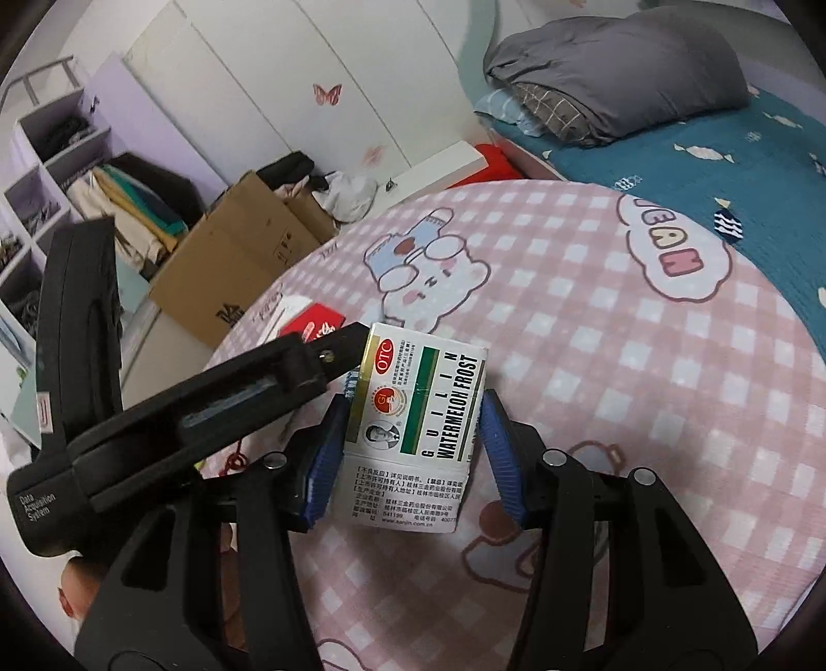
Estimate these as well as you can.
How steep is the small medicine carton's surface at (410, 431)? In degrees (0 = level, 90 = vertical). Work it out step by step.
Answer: Normal (right, down, forward): [0.16, -0.13, -0.98]
Up: [-0.51, -0.55, -0.67]
Result: 50°
